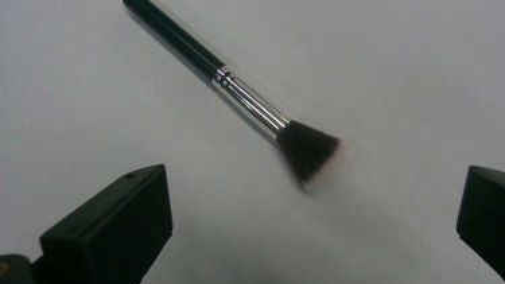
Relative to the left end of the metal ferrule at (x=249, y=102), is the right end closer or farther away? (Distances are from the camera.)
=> closer
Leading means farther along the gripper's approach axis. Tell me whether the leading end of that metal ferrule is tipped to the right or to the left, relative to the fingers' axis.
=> to the left
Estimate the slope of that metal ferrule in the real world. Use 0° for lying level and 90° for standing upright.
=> 1°
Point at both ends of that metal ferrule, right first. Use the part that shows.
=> (x=281, y=130) and (x=215, y=72)
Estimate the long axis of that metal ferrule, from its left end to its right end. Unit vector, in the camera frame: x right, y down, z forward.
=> x=0.73, y=0.65, z=-0.22
